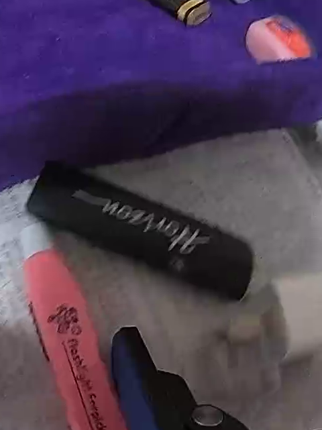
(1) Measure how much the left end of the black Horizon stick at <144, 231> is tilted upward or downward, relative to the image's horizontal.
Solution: up by 26 degrees
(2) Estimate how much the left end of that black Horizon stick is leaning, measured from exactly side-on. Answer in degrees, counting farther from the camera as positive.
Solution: -5
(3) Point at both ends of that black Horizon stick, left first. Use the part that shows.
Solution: <35, 180> and <251, 284>
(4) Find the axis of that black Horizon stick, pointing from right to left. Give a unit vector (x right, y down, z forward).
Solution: x=-0.90, y=-0.43, z=-0.10
